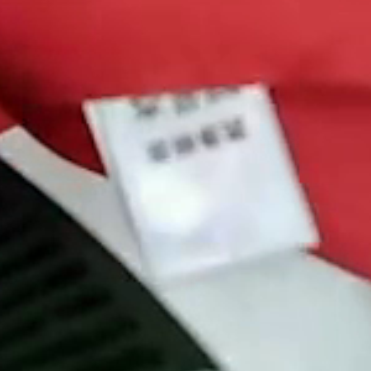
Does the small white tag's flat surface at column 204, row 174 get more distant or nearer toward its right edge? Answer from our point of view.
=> more distant
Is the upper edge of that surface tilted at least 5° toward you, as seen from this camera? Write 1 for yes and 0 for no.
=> 1
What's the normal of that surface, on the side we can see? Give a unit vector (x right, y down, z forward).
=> (0.35, 0.28, -0.90)
